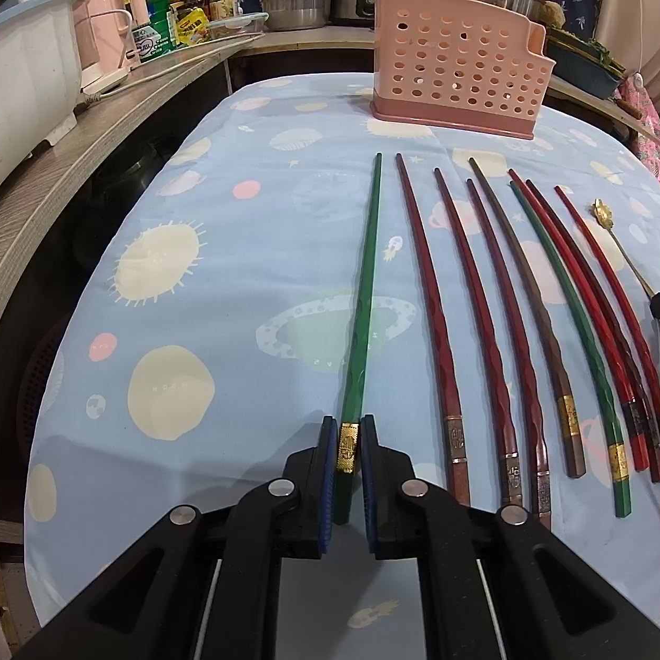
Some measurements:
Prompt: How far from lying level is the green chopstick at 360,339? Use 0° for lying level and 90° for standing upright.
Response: 0 degrees

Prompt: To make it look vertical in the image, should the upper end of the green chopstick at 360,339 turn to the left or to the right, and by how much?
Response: Turn it 6 degrees left

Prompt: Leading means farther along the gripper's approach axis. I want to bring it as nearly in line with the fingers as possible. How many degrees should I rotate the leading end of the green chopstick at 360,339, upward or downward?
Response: Turn it 46 degrees down

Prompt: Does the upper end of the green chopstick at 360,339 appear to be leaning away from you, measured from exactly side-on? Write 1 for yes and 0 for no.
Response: 1

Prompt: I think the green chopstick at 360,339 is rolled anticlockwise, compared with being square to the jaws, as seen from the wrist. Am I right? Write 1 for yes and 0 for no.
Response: 0

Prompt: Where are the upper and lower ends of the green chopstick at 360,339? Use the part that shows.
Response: 379,153 and 337,524

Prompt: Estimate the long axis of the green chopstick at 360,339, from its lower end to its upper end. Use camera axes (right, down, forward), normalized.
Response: x=0.14, y=-0.86, z=0.49

